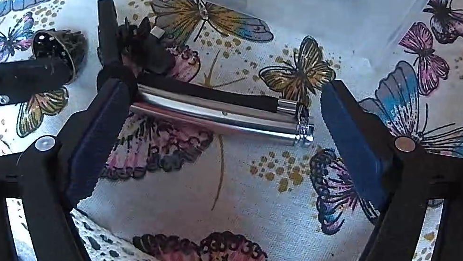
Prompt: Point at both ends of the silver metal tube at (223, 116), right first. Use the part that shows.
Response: (314, 127) and (133, 98)

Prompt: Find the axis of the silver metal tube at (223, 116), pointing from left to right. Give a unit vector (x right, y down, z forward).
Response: x=0.99, y=0.16, z=-0.05

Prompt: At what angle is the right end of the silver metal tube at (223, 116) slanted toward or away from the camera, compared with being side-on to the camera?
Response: 5 degrees toward

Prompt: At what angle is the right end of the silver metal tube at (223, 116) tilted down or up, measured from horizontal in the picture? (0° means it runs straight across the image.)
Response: 9 degrees down

